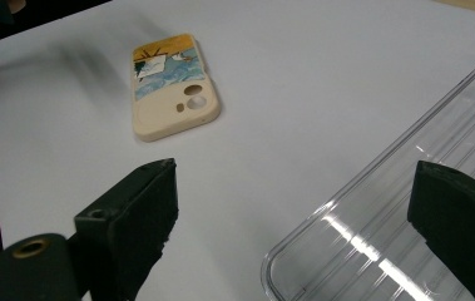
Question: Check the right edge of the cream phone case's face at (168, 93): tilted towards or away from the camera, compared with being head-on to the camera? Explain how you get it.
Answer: Normal (right, down, forward): x=-0.24, y=-0.59, z=-0.77
Result: towards the camera

